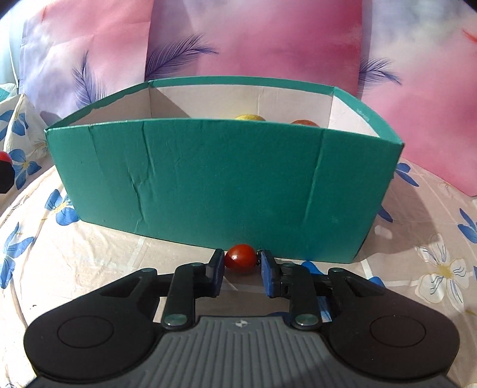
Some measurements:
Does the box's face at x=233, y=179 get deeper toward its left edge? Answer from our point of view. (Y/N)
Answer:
Y
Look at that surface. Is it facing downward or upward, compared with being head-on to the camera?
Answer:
down
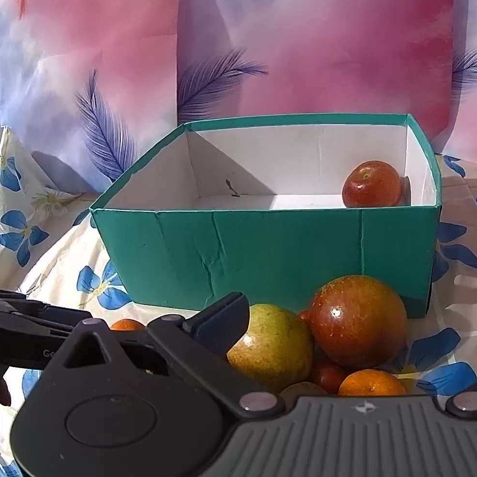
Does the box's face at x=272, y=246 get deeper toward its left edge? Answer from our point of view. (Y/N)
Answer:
Y
